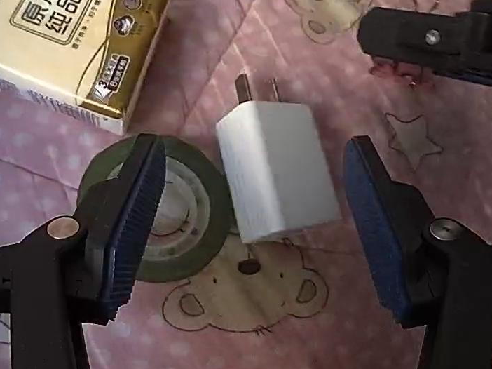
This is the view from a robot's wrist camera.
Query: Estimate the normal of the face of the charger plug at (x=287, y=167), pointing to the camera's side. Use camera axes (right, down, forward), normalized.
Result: [0.47, -0.25, -0.85]
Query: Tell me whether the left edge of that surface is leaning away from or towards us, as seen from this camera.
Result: Towards us
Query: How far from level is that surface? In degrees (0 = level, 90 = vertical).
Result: 12 degrees
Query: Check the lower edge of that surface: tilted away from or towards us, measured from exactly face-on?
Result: Towards us
